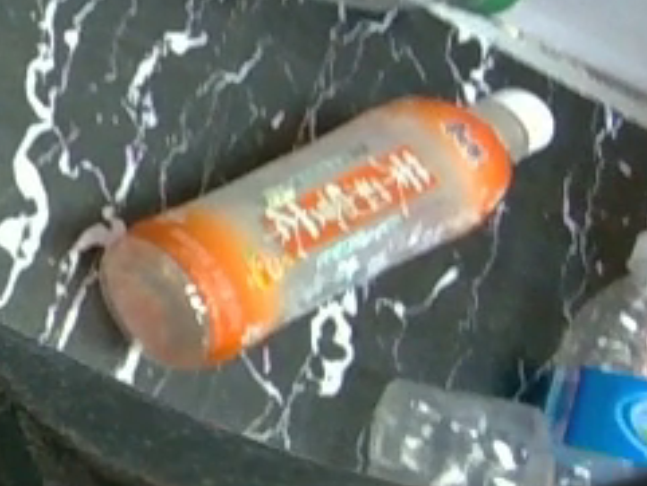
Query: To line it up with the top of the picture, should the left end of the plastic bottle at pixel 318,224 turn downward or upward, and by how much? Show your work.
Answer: Ends: left 123,329; right 543,104
Result: turn it upward by 28 degrees
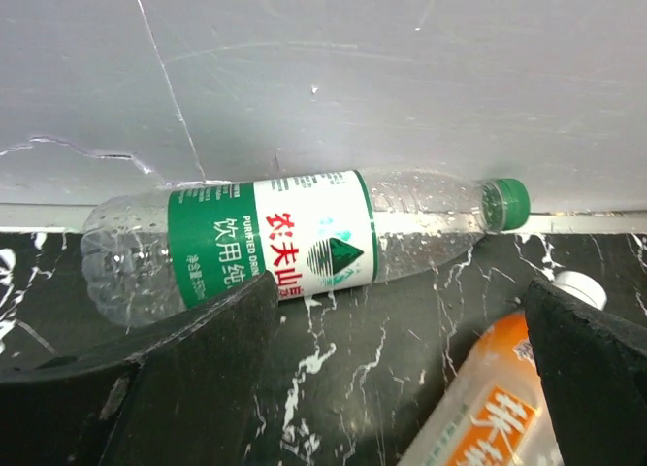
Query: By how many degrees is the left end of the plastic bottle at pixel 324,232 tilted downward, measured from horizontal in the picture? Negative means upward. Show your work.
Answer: Ends: left 81,265; right 529,204
Result: 8
